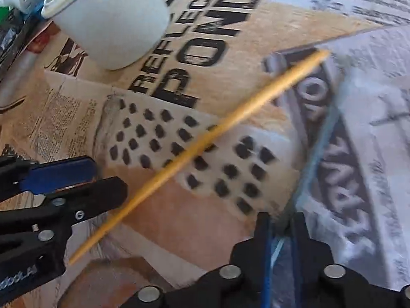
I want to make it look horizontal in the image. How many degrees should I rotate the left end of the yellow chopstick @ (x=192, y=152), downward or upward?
Turn it 39° up.
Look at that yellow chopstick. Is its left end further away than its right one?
Yes.
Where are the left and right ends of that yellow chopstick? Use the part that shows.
(x=69, y=264) and (x=329, y=51)
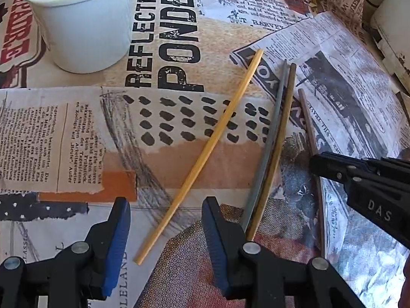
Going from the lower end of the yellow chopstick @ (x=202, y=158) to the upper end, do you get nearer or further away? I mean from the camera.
Further away.
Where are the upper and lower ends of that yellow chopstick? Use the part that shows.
(x=262, y=49) and (x=137, y=264)
